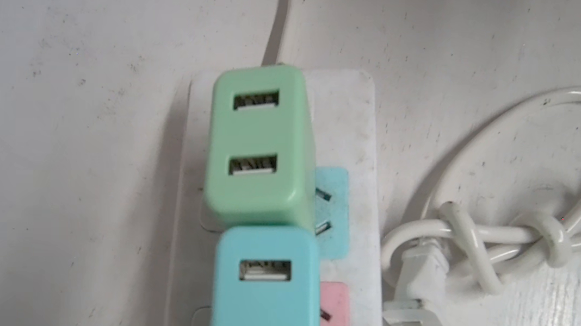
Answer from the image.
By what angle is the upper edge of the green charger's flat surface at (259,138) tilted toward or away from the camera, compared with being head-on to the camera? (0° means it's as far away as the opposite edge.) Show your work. Normal (right, down, forward): x=-0.10, y=-0.49, z=-0.87
Result: Away from the camera by 33 deg.
